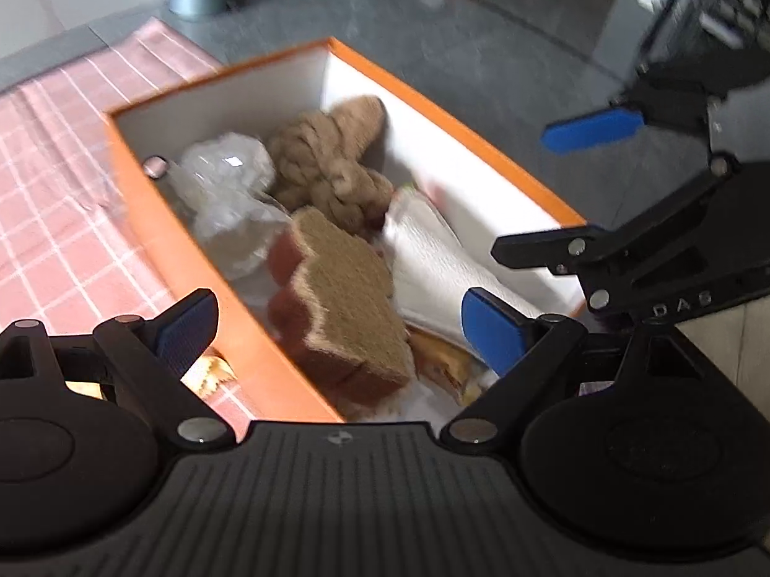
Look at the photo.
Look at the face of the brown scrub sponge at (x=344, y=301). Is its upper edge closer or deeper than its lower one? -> deeper
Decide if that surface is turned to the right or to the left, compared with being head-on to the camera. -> right
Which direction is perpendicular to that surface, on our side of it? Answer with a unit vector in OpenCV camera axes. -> [0.66, -0.61, -0.44]
